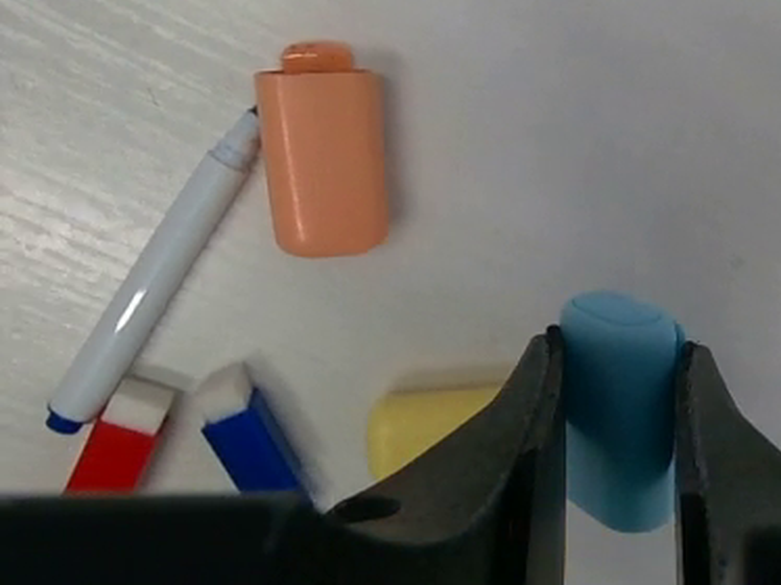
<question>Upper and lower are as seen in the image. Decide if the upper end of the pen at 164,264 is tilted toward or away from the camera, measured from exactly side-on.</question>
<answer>Toward.</answer>
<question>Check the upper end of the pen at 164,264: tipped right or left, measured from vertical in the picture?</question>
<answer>Right.</answer>
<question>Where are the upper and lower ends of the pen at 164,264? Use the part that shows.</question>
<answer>257,113 and 60,431</answer>
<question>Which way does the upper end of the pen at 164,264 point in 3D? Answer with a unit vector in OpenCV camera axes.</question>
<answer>x=0.50, y=-0.82, z=-0.27</answer>
